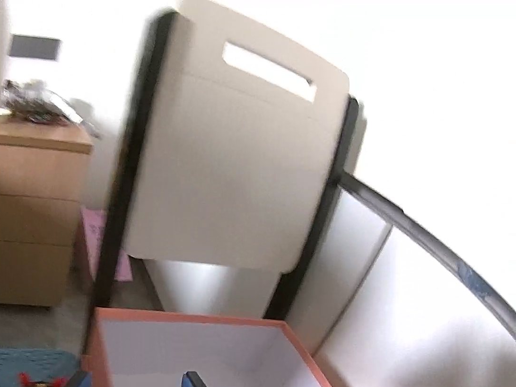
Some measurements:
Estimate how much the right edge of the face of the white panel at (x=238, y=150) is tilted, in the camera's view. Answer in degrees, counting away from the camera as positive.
30
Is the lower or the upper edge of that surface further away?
Lower.
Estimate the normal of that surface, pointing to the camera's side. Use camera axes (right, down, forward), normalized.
(0.53, 0.29, -0.80)
